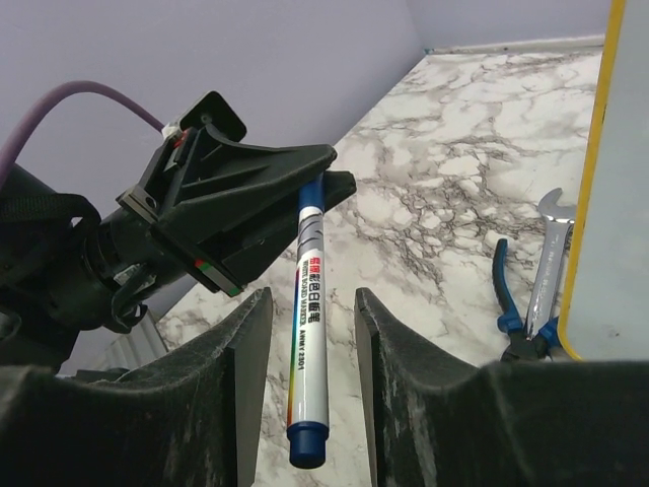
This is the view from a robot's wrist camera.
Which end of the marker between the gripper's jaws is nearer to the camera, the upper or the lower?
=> Lower
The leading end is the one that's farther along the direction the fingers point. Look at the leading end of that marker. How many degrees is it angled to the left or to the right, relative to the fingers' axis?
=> 1 degree left
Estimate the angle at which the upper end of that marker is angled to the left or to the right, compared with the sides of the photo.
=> 1 degree right
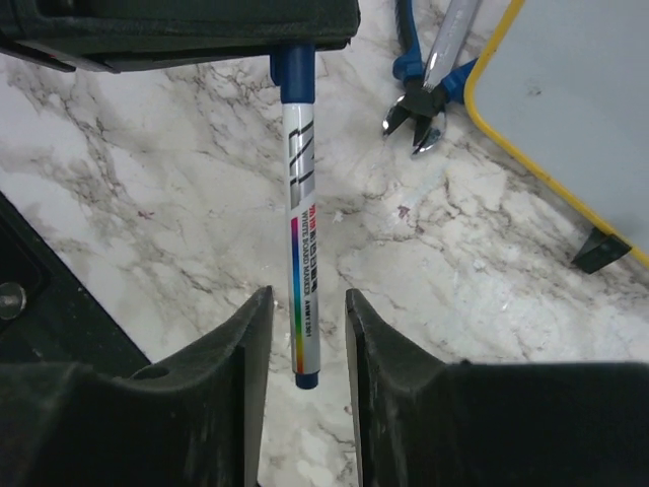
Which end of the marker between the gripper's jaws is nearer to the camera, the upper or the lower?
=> Upper
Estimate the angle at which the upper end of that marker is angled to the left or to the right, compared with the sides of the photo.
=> 2 degrees left
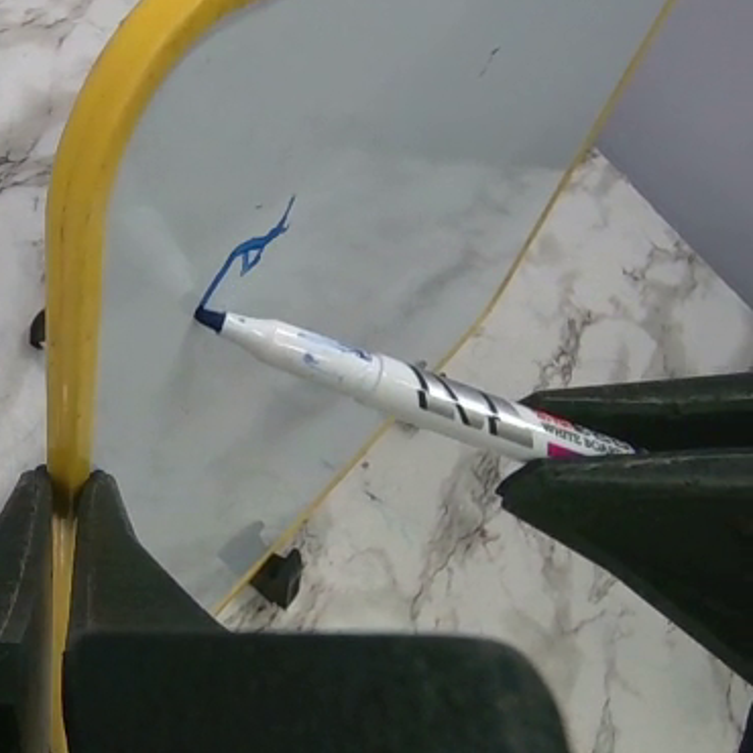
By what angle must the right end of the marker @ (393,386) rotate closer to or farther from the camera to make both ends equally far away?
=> Turn it 27 degrees closer to the camera
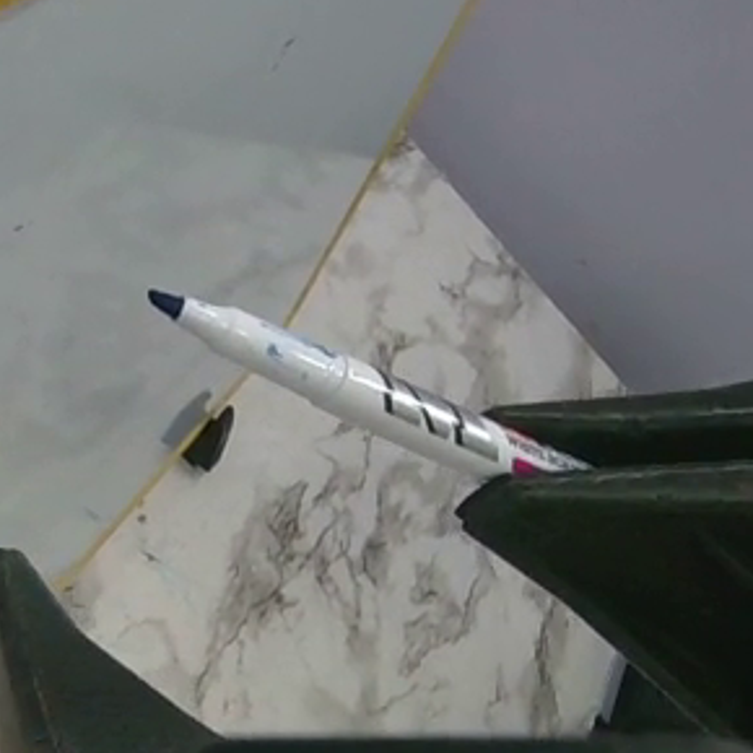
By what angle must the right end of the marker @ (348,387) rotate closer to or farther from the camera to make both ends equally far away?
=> Turn it 33 degrees closer to the camera
